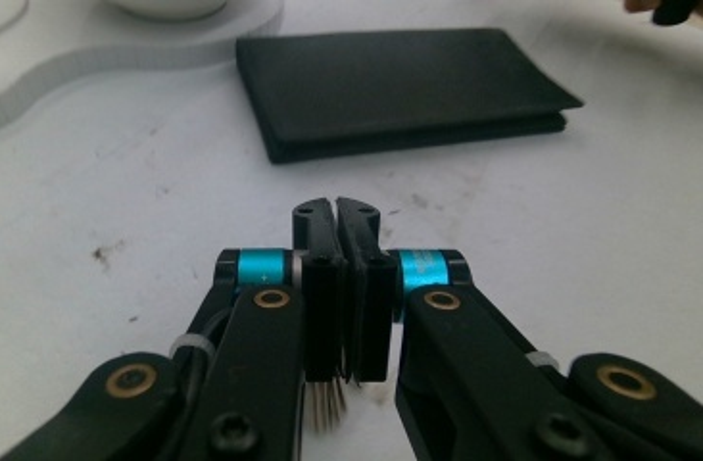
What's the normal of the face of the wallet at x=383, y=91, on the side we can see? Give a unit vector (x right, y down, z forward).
[0.23, -0.59, -0.78]
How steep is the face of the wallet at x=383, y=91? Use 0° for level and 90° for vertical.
1 deg.
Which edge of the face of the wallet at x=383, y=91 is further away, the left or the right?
The right edge.
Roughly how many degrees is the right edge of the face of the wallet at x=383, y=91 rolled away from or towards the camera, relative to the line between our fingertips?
Away from the camera by 7 deg.
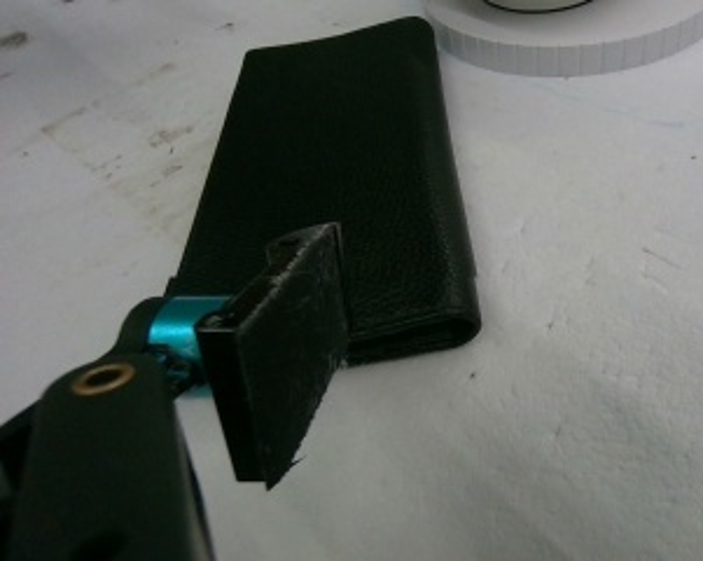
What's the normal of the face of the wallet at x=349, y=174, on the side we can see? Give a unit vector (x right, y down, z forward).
[-0.32, -0.62, -0.72]
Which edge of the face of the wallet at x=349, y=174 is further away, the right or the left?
The left edge.
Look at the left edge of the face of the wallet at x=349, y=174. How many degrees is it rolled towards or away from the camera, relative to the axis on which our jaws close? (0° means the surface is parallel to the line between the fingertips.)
Away from the camera by 7 deg.
